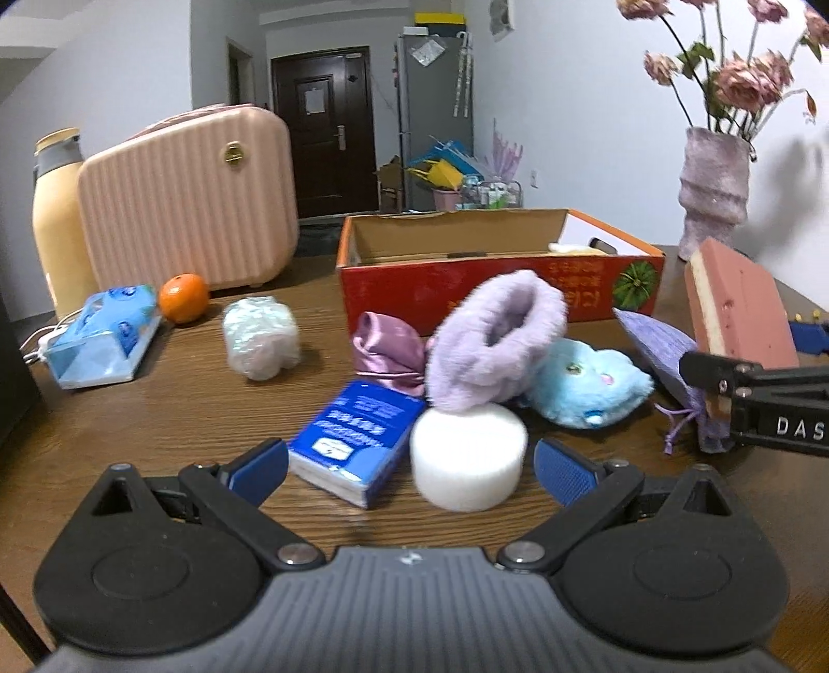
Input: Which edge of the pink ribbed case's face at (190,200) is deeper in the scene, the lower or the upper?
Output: lower
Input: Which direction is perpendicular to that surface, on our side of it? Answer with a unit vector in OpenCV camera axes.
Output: (0.15, 0.48, -0.86)
